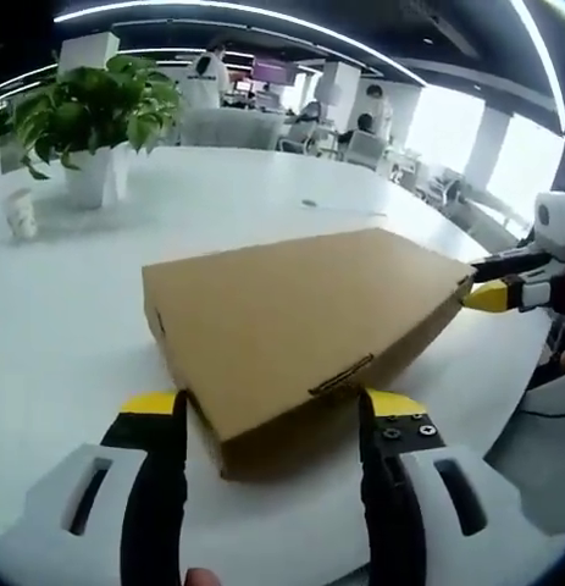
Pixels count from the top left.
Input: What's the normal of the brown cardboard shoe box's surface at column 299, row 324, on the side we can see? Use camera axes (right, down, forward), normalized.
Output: (0.13, -0.79, -0.60)
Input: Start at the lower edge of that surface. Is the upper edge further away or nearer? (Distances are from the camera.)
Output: further away
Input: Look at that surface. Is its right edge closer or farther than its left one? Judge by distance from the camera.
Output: farther
